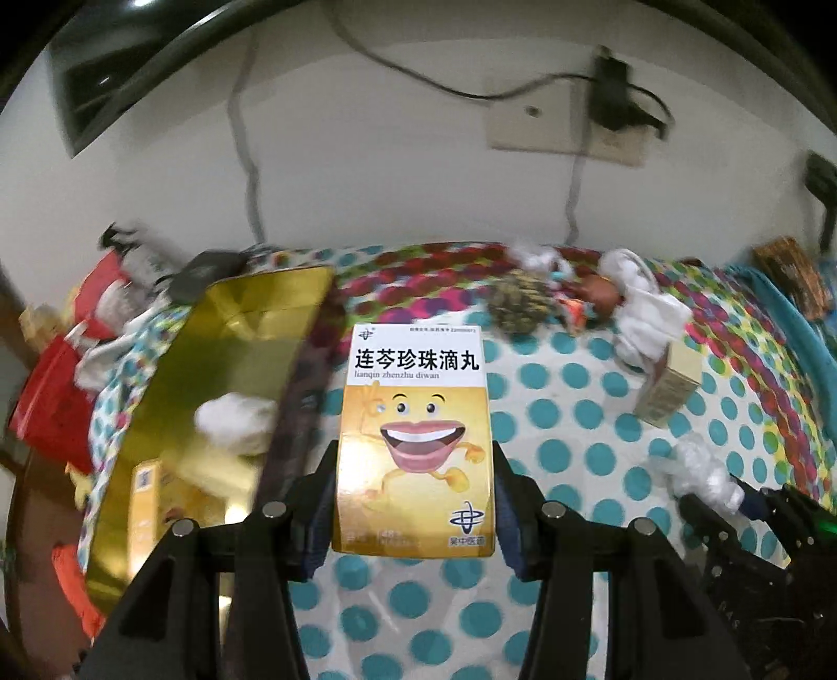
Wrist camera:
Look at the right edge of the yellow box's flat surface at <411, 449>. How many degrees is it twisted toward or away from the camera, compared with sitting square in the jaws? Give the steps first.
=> Normal (right, down, forward): x=-0.02, y=-0.53, z=-0.85
Line between the fingertips: x=1.00, y=0.01, z=0.03
Result: 3° toward
